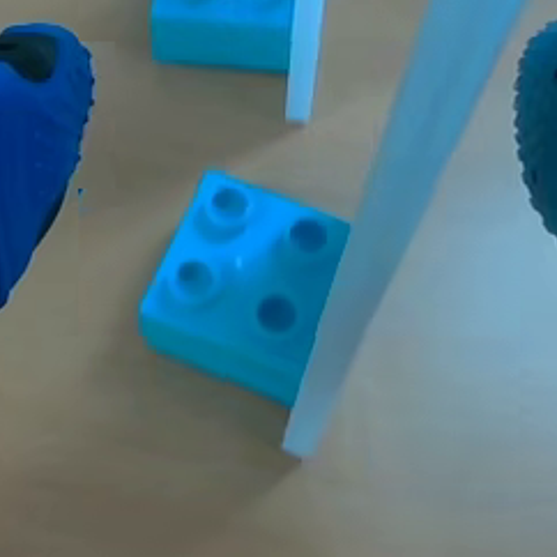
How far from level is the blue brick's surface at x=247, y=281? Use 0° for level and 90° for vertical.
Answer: 3 deg
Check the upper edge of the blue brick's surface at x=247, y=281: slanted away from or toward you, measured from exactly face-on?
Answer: Away
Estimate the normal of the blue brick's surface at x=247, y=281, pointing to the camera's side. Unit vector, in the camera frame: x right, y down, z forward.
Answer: (0.04, -0.29, -0.96)
